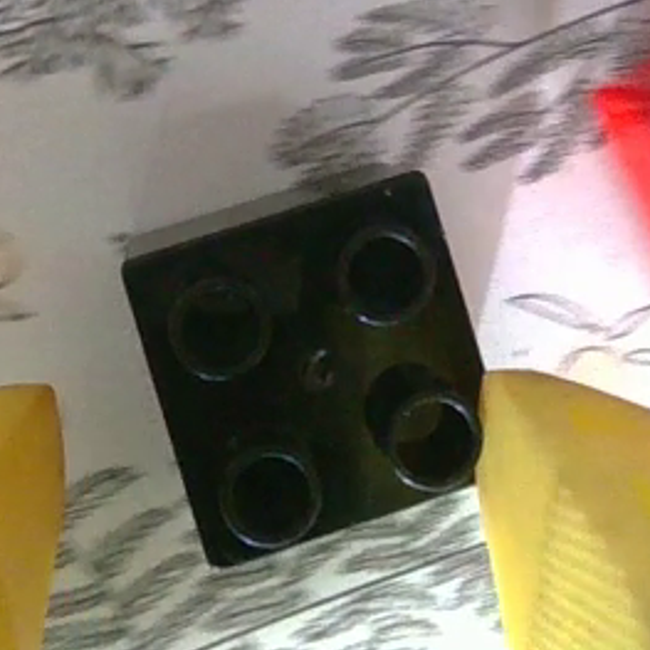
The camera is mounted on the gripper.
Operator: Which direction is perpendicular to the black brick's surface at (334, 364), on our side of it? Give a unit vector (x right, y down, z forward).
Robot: [0.20, 0.17, -0.96]
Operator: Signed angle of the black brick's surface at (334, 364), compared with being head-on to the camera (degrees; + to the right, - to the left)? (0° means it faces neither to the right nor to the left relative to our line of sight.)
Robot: 13
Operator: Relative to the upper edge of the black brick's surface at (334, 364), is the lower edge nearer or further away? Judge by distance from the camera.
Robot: Further away
